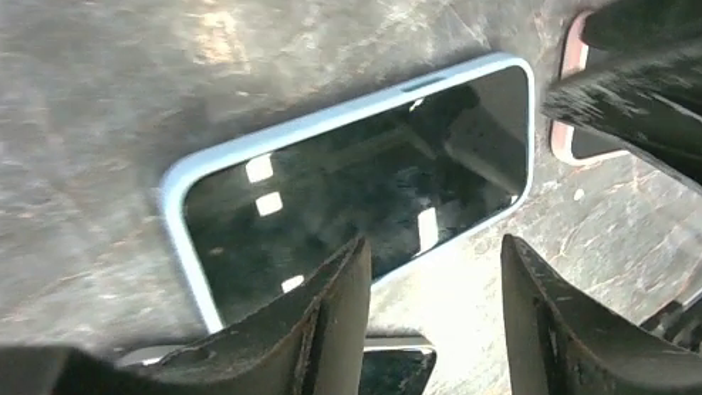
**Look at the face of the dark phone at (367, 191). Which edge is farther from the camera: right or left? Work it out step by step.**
Normal (right, down, forward): (0.49, 0.38, -0.78)
Result: Right

